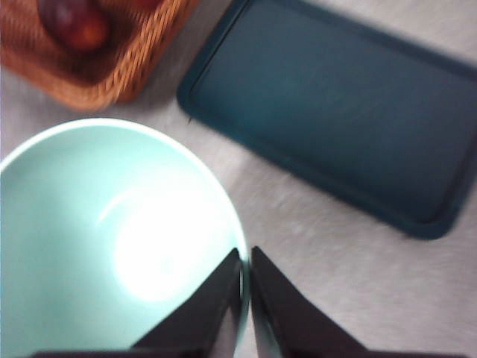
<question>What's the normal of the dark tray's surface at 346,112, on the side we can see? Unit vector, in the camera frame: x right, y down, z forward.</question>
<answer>(-0.16, -0.24, -0.96)</answer>
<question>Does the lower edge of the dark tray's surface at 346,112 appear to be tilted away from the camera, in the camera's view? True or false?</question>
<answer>false</answer>
